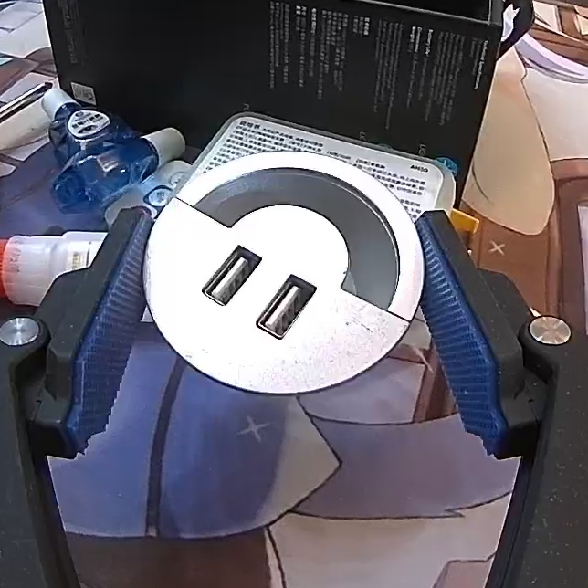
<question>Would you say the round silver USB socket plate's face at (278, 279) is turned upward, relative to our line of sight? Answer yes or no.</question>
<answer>yes</answer>
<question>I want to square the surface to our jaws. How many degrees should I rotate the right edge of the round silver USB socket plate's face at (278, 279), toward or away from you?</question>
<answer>0 degrees</answer>
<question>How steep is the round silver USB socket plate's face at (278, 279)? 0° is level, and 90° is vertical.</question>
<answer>10 degrees</answer>
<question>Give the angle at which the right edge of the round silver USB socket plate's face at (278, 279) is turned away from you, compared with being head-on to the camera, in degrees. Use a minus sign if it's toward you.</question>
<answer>0</answer>
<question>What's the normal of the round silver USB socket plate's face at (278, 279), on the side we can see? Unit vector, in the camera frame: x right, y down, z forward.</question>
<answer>x=0.01, y=-0.46, z=-0.89</answer>
